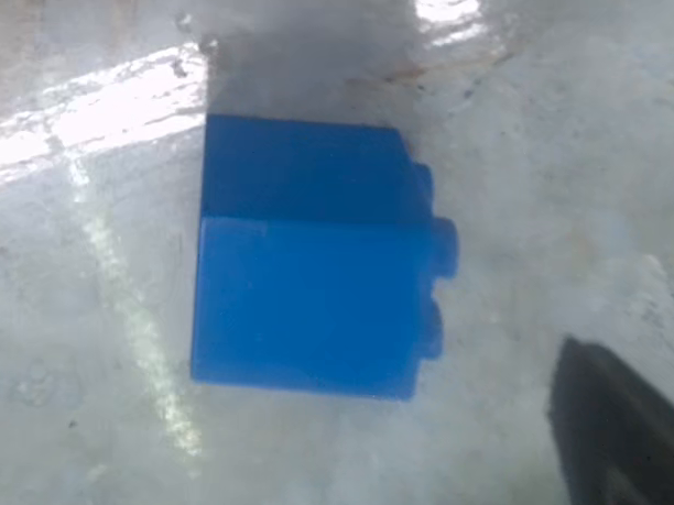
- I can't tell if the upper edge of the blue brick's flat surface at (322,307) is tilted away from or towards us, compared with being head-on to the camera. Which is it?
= Towards
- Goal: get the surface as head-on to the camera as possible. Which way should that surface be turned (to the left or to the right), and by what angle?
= Turn it 7 degrees left
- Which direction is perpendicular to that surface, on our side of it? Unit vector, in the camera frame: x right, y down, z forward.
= (0.11, 0.59, -0.80)
